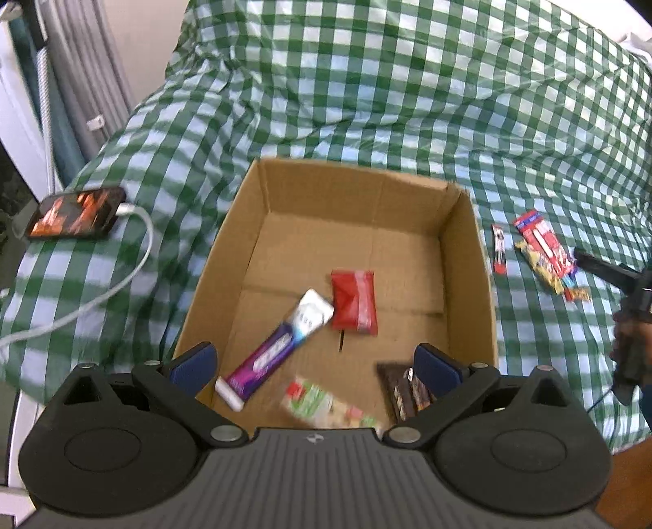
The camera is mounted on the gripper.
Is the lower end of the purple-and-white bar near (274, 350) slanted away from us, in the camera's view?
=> No
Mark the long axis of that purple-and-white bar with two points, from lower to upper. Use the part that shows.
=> (225, 402) and (324, 297)
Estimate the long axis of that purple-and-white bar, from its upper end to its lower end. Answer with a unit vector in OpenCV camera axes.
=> [-0.61, 0.62, -0.49]
